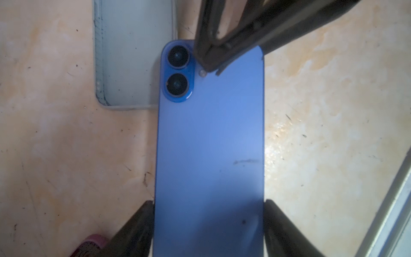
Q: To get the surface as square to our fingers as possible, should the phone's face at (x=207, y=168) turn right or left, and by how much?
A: 0°.
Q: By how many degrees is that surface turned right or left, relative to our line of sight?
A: 0°.
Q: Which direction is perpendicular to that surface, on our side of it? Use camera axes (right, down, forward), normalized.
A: (-0.01, -0.05, -1.00)
